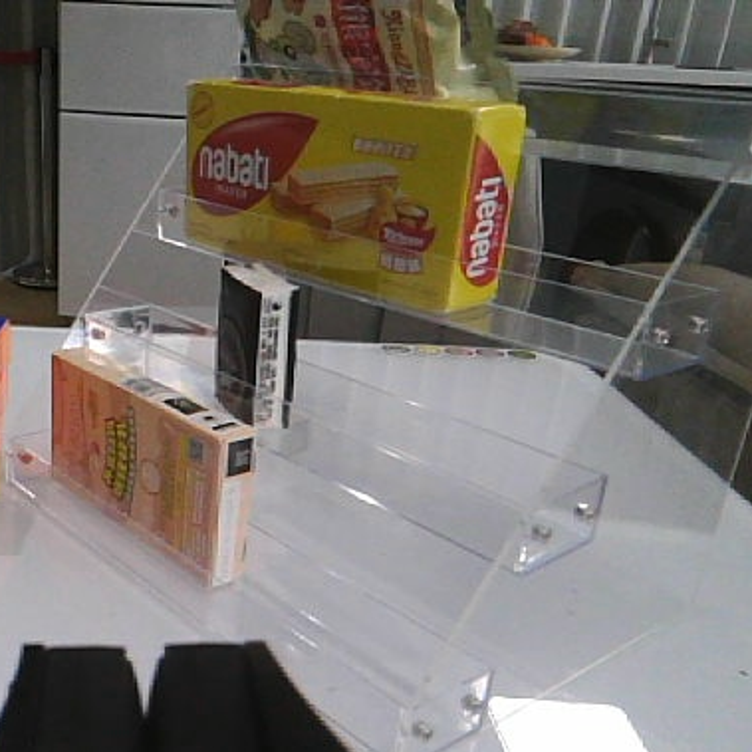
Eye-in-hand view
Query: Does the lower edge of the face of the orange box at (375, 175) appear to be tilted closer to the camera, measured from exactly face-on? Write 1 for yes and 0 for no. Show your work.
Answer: Normal (right, down, forward): (-0.58, 0.25, -0.77)
Result: 0
